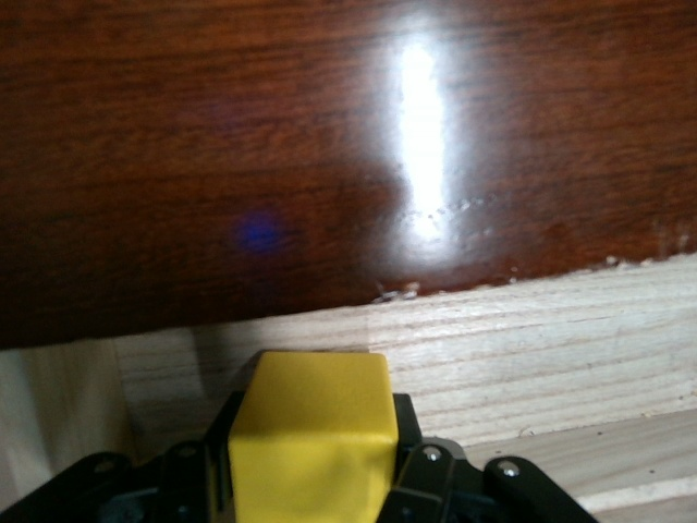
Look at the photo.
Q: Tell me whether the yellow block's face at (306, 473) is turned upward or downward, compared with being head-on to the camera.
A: Downward.
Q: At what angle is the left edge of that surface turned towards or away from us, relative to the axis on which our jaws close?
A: 0 deg.
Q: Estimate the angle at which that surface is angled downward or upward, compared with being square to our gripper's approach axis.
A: 8 deg downward.
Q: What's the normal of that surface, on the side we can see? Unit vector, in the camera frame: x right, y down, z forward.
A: (0.00, 0.25, -0.97)
